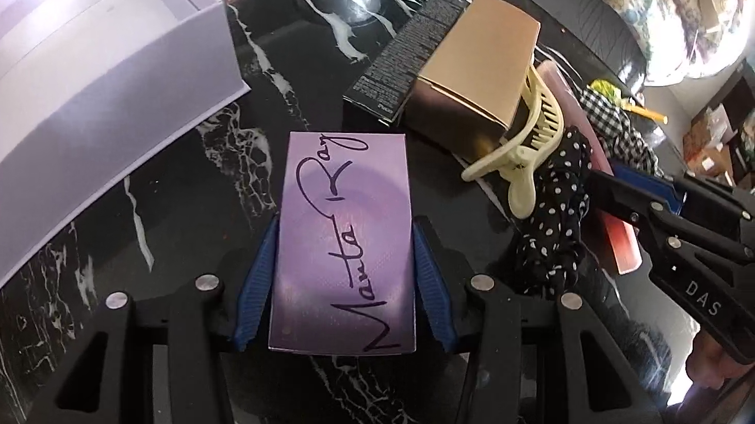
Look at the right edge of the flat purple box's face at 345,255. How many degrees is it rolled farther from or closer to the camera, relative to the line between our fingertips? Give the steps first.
Normal (right, down, forward): [0.10, -0.31, -0.95]
Line between the fingertips: [0.99, -0.01, 0.13]
Result: 1° closer to the camera
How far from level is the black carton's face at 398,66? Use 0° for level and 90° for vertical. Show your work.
Normal (right, down, forward): [0.12, -0.34, -0.93]
Up: [0.15, -0.33, -0.93]
Result: 2°
